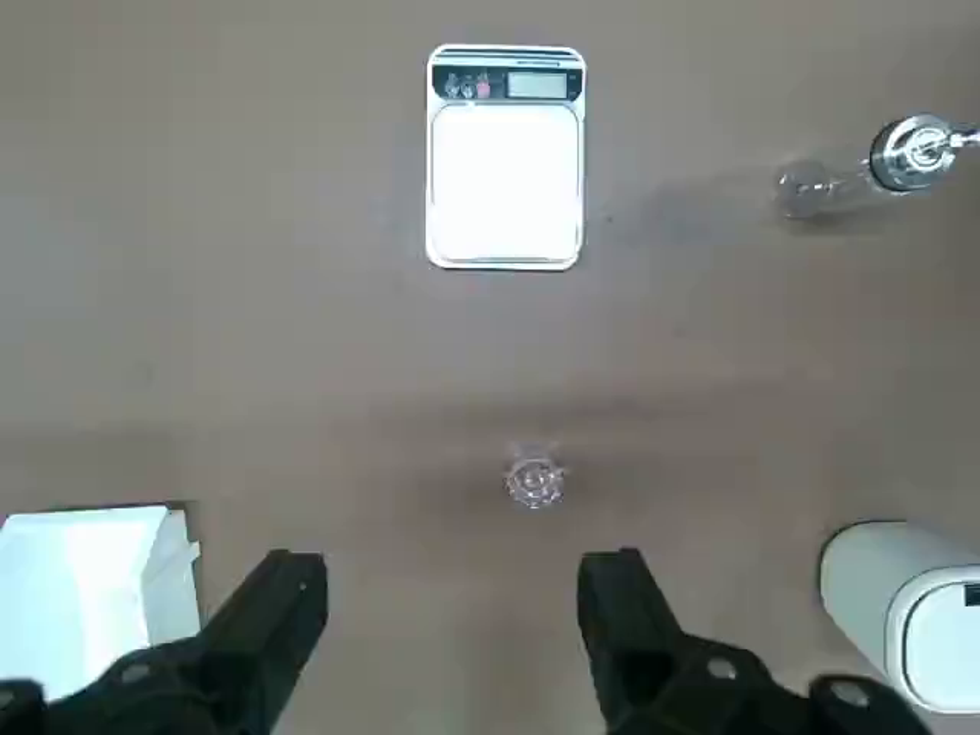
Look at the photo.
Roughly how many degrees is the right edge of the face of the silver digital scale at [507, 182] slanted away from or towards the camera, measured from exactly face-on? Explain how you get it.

Normal (right, down, forward): [-0.05, 0.14, -0.99]
Result: 1° towards.

